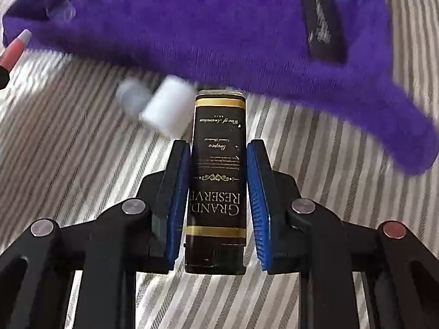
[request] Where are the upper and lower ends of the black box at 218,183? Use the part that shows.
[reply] 221,90 and 214,275
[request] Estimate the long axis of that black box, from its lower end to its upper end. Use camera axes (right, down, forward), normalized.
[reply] (0.03, -0.95, 0.31)
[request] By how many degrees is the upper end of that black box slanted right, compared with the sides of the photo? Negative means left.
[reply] 2
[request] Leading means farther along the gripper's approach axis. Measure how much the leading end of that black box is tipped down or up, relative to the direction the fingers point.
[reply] up by 39 degrees
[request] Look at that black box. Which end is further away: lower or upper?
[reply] upper
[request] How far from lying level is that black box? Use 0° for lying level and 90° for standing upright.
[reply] 2 degrees
